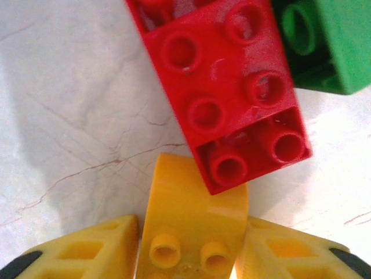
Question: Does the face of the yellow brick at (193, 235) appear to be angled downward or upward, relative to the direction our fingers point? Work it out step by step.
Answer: Normal (right, down, forward): [-0.01, 0.23, -0.97]
Fingers: [-0.02, -0.44, 0.90]
Result: Up.

